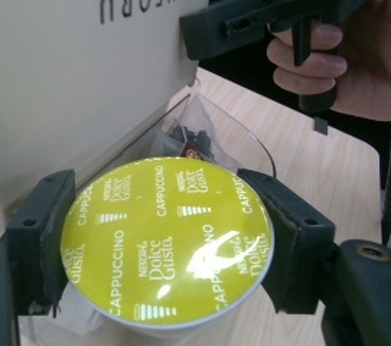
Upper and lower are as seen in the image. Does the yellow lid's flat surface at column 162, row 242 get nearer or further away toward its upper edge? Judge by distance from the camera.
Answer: further away
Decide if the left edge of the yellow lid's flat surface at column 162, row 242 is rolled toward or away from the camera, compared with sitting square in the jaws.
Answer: away from the camera
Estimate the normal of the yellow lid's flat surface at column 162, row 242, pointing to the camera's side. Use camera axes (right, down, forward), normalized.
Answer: x=0.01, y=-0.68, z=-0.74
